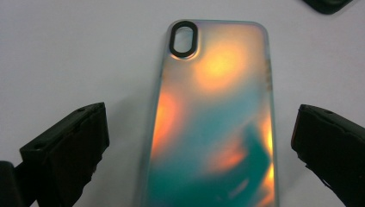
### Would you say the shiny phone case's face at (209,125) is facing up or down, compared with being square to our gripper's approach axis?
Up.

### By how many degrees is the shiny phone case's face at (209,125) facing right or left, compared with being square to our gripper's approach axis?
Left by 2°.

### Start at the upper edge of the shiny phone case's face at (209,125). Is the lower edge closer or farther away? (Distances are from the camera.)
Closer.

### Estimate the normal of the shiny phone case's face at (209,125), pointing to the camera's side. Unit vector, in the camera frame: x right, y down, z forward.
x=-0.02, y=-0.33, z=-0.94

